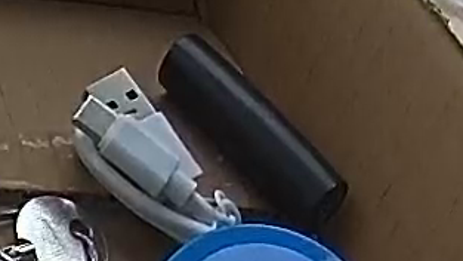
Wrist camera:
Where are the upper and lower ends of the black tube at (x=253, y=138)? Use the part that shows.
(x=171, y=46) and (x=329, y=234)
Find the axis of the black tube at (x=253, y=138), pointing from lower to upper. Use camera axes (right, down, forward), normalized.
x=-0.61, y=-0.65, z=0.46
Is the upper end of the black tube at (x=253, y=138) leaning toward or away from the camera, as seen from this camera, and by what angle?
27° away from the camera.
